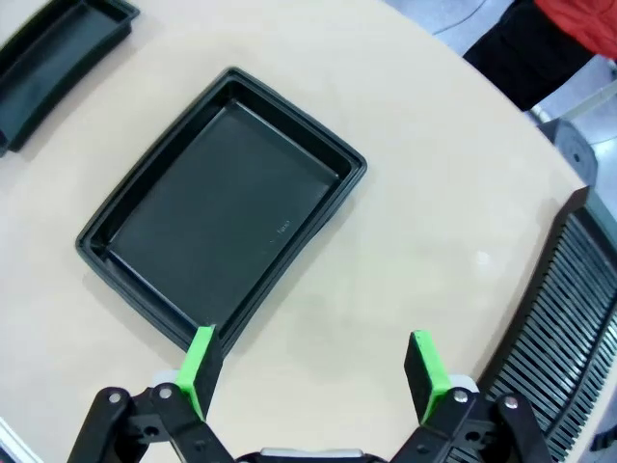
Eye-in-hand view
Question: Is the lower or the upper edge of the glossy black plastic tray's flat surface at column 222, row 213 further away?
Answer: the upper edge

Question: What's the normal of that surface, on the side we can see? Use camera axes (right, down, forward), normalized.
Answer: [0.15, -0.16, -0.97]

